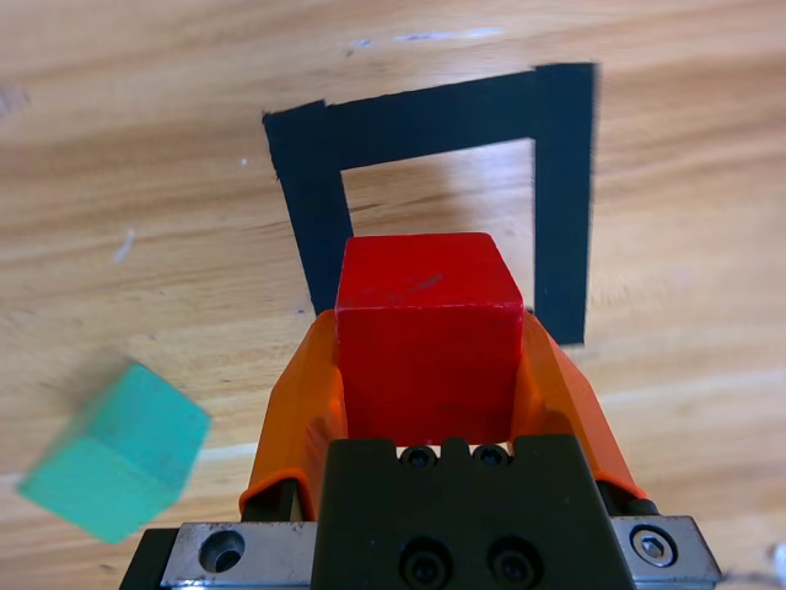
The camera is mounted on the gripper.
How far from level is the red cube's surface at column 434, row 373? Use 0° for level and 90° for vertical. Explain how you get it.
Normal (right, down, forward): (0.01, 0.39, -0.92)
Up: (0.03, 0.46, -0.89)
Result: 5°.
